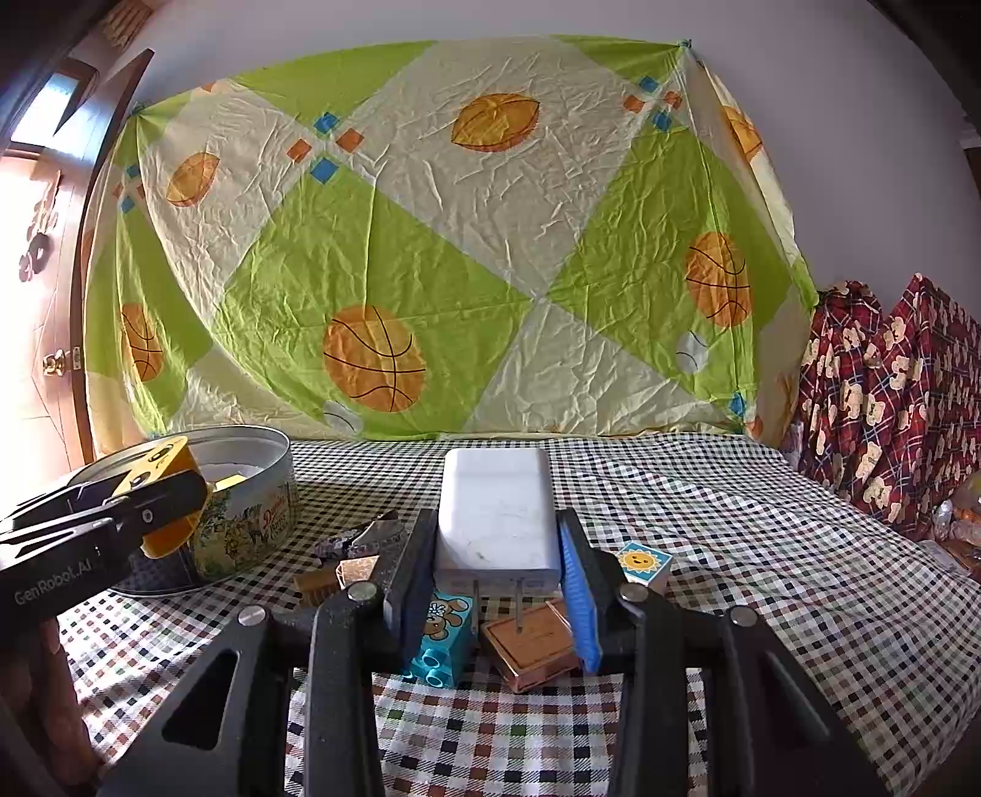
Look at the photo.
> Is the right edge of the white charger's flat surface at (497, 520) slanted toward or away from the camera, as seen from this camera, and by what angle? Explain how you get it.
Normal (right, down, forward): (-0.02, -0.75, -0.66)
Result: 0°
